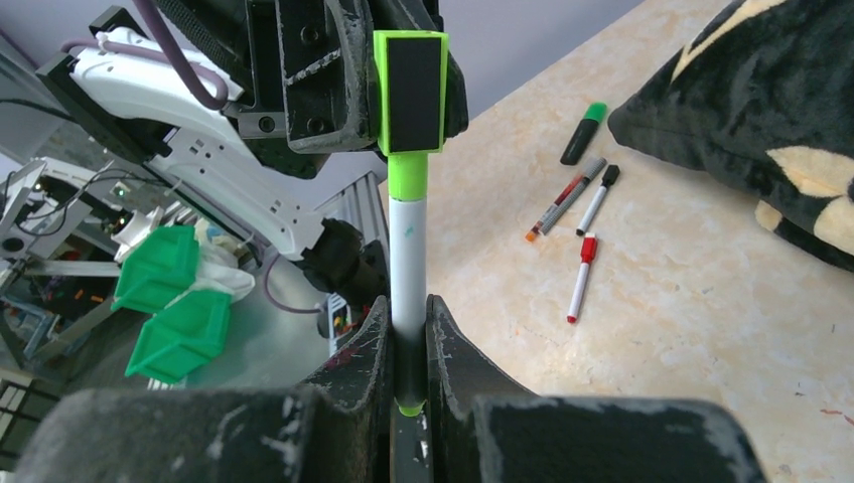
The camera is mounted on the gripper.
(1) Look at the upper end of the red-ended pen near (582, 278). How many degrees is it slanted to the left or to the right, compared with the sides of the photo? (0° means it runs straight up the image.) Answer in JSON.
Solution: {"direction": "right", "degrees": 13}
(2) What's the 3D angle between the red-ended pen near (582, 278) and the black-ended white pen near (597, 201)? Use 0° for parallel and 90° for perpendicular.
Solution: 13°
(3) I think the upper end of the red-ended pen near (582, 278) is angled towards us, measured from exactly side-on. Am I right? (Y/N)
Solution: N
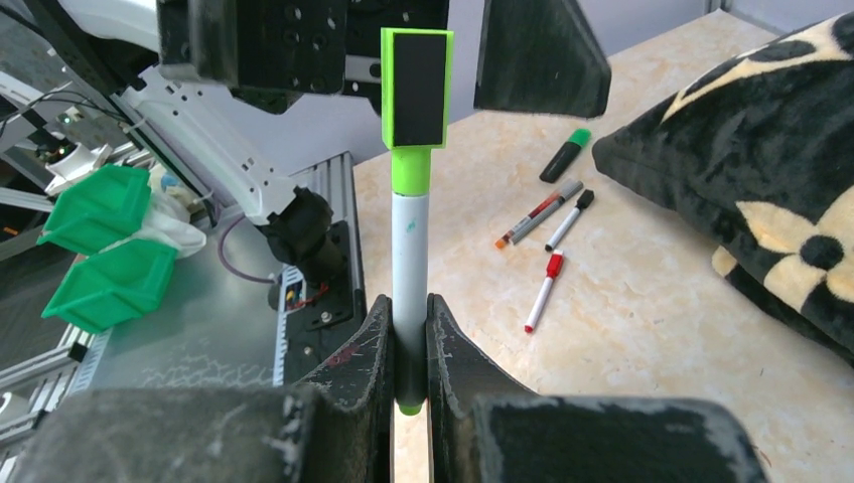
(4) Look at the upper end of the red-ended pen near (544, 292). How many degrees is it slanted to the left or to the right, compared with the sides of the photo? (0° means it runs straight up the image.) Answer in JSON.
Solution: {"direction": "right", "degrees": 22}
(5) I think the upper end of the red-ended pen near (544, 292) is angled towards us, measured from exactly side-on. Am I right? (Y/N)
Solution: N
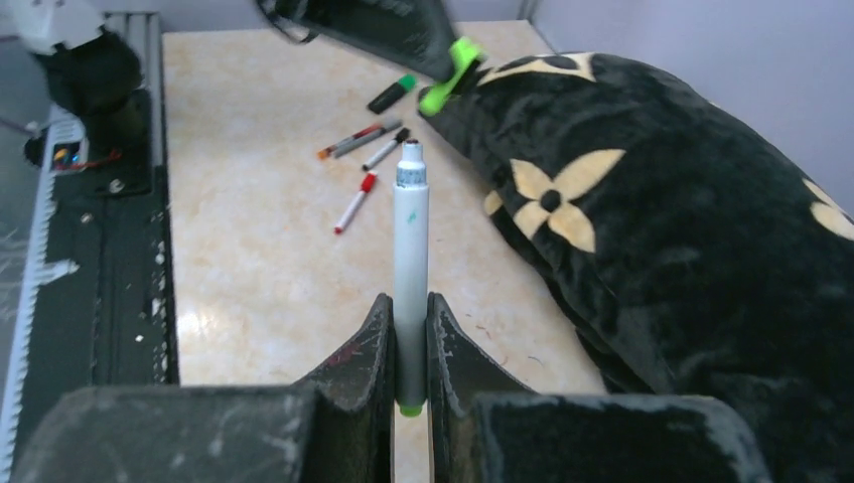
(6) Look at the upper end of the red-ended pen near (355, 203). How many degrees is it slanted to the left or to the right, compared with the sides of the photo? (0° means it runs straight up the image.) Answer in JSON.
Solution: {"direction": "right", "degrees": 32}
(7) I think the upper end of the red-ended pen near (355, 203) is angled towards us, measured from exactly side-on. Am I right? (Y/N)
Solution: N
